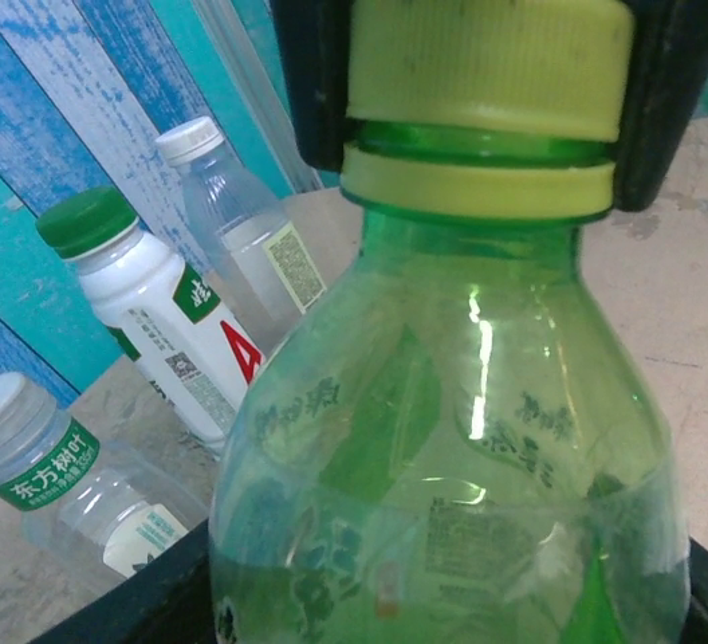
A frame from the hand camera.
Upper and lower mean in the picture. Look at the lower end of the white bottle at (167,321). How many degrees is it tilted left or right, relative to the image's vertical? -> 36° right
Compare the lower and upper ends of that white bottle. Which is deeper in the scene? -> The lower end
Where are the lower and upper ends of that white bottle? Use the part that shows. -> (247,432) and (77,195)
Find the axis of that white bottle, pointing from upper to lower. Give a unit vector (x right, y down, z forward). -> (0.43, 0.82, 0.39)
